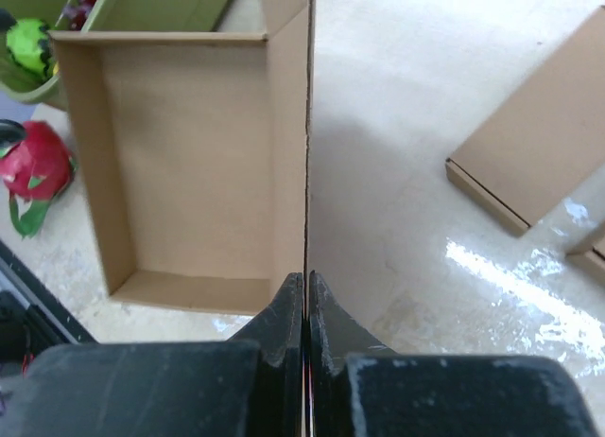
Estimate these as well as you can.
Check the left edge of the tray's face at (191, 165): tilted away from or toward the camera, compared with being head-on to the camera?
Away.
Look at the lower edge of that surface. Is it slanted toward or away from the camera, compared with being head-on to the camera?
Away.
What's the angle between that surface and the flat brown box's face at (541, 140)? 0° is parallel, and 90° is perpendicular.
33°.
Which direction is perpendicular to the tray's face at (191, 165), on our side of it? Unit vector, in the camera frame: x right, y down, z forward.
(-0.18, 0.36, -0.92)
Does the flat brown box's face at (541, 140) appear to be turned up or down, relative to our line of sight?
Up.
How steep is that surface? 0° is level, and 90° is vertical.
0°.
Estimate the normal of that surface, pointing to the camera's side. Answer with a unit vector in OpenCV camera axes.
(-0.40, -0.15, -0.91)
